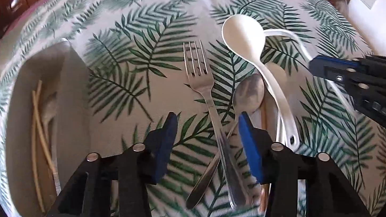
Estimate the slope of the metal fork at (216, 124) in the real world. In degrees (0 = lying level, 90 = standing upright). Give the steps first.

Ends: lower (243, 206); upper (190, 40)
Axis, upper to lower (right, down, forward): x=0.23, y=0.90, z=-0.38
Up: x=-0.04, y=-0.38, z=-0.93
Result: 0°

